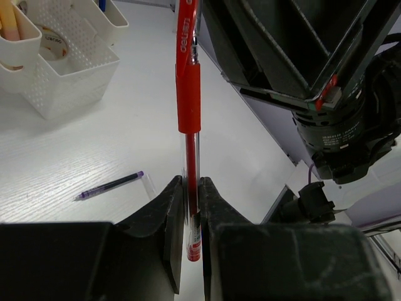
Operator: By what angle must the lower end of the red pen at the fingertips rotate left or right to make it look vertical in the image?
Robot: Turn it 2 degrees left.
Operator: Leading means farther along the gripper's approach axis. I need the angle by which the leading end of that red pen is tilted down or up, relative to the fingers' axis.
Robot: 67 degrees up.
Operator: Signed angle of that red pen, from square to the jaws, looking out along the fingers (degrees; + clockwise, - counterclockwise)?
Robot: 0
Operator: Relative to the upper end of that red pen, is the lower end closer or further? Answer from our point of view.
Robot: Further.
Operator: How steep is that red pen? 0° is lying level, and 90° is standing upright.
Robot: 48 degrees.
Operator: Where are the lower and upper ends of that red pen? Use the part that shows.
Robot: x=194, y=261 and x=185, y=0
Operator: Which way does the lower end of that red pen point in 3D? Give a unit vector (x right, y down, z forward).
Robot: [0.01, 0.89, 0.46]
